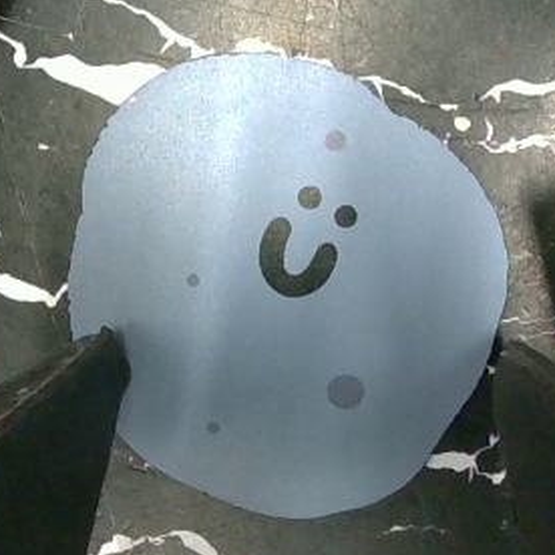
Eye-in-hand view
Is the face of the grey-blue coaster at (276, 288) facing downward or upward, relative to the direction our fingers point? Up
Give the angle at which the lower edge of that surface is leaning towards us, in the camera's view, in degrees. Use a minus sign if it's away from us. -11
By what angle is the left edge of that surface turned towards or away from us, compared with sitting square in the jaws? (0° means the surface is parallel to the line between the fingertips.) Away by 1 degree
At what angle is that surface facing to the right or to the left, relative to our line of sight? Left by 4 degrees
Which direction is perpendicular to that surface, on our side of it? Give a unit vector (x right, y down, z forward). (-0.07, 0.18, -0.98)
